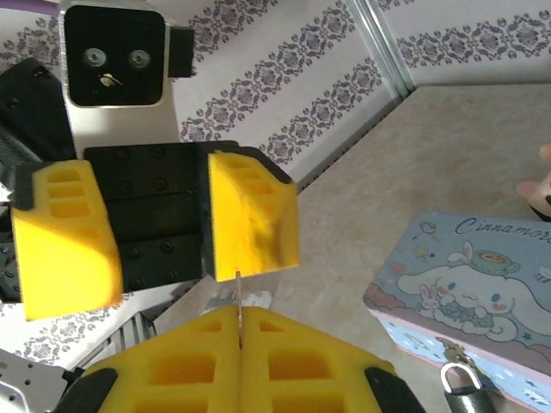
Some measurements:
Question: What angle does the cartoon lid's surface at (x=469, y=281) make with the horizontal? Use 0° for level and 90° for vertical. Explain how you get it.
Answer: Normal (right, down, forward): (-0.53, -0.70, -0.48)
Up: (-0.52, -0.71, -0.47)
Result: 1 degree

